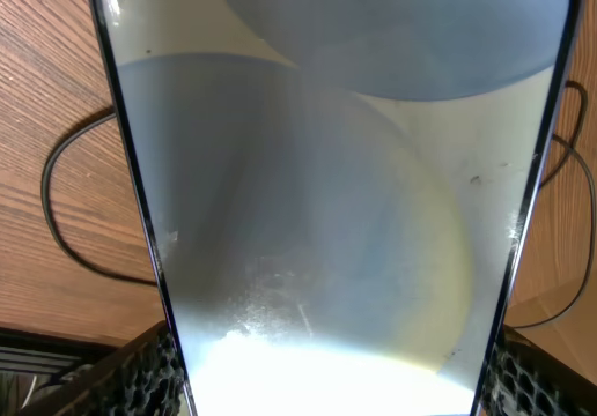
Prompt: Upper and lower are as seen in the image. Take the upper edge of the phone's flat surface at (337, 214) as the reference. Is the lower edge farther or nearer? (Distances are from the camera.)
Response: farther

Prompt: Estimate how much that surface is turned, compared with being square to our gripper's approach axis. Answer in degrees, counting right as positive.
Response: -4

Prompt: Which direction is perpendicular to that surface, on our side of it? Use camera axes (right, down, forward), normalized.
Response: x=-0.17, y=0.41, z=-0.90

